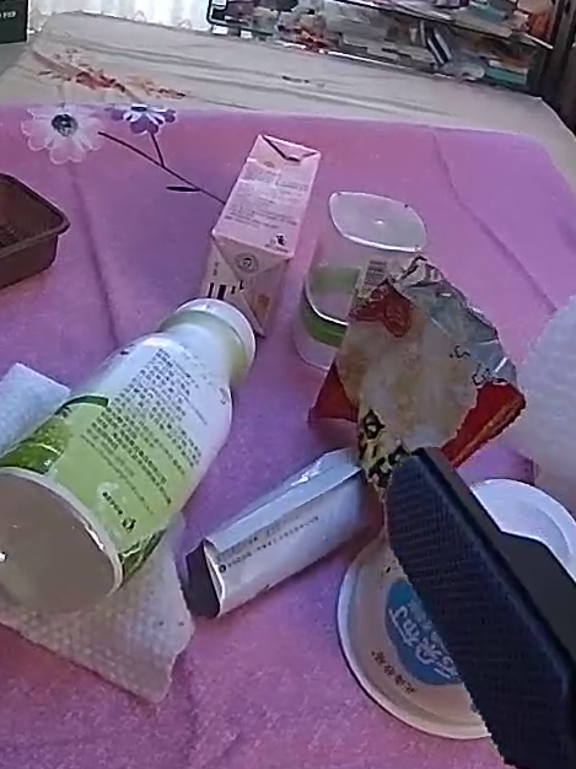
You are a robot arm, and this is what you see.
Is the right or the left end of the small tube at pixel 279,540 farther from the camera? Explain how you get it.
Ends: right 371,474; left 184,601
Axis, left to right (right, down, forward): (0.70, -0.39, 0.60)
Result: The right end

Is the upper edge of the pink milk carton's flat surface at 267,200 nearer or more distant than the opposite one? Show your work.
Normal (right, down, forward): (0.27, -0.72, -0.64)
Result: More distant

